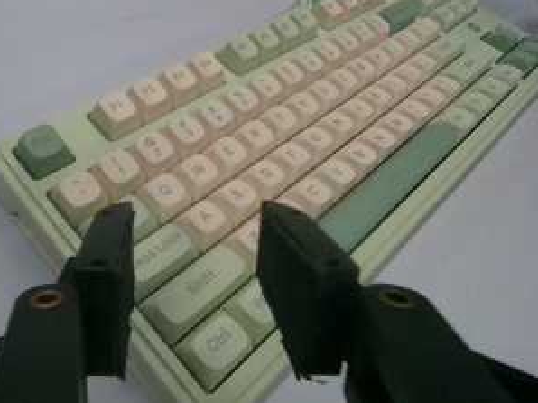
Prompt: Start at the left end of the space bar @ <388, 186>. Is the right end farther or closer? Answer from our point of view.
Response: farther

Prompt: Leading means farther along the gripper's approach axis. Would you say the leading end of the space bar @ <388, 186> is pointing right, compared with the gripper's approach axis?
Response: yes

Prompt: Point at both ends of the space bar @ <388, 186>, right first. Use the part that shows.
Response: <453, 126> and <332, 238>

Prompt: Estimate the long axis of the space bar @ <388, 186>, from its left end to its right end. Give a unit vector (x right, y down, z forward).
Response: x=0.61, y=-0.48, z=0.63

